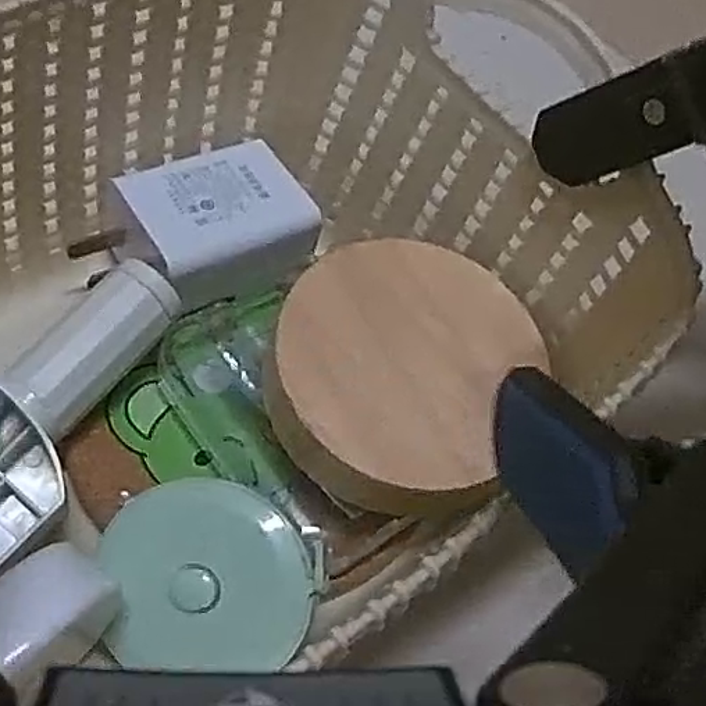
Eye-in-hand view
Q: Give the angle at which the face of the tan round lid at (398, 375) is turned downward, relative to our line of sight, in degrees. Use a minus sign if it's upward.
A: -30
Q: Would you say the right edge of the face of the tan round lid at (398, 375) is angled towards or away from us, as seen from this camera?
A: Away
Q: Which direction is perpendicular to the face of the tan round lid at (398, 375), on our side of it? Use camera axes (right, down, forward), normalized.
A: (0.25, -0.49, -0.83)
